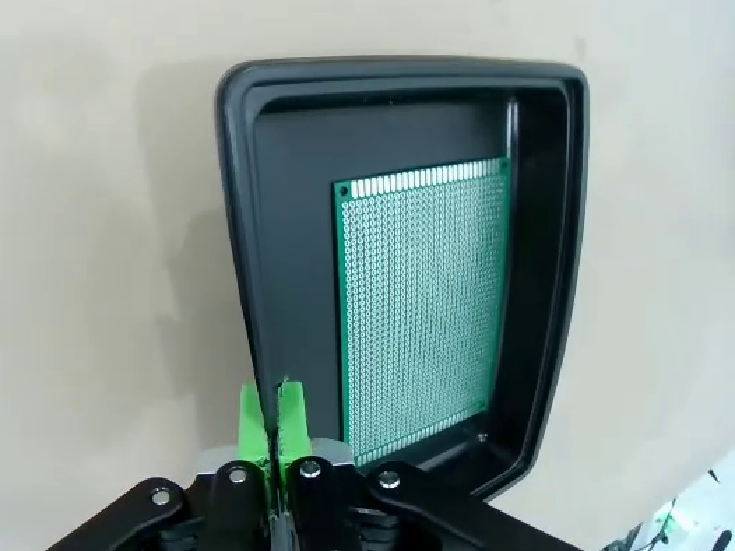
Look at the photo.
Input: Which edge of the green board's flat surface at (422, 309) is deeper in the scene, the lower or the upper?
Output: The lower edge.
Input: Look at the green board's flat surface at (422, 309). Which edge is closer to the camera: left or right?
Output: The left edge.
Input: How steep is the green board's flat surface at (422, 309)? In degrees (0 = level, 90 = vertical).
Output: 6 deg.
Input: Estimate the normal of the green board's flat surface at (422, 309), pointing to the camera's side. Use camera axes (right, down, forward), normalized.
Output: [0.50, 0.32, -0.81]
